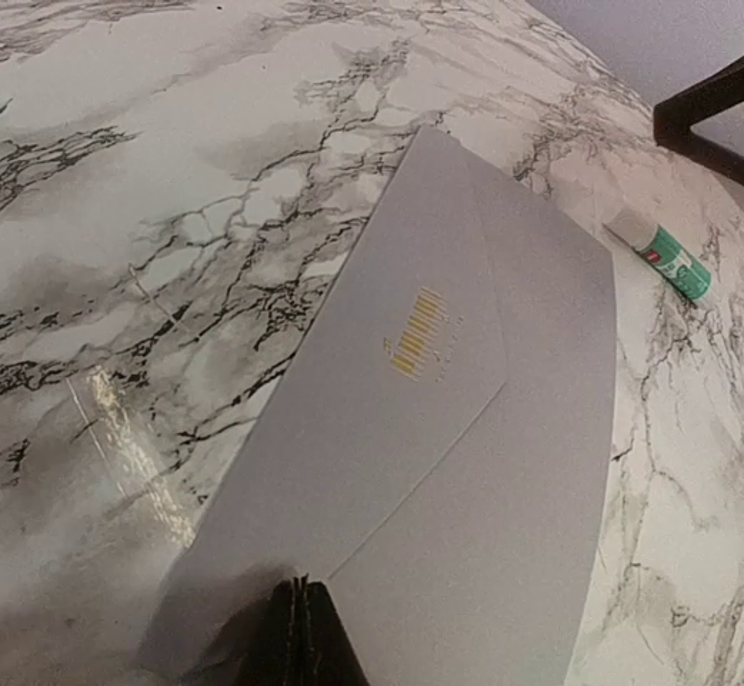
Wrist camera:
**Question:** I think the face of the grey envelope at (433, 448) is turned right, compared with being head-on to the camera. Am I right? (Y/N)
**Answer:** Y

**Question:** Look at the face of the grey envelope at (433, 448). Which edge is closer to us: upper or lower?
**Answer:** lower

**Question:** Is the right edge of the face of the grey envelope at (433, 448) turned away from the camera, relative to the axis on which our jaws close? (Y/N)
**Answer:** Y

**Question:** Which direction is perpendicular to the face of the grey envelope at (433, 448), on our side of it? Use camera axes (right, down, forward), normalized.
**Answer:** (0.38, -0.47, -0.80)

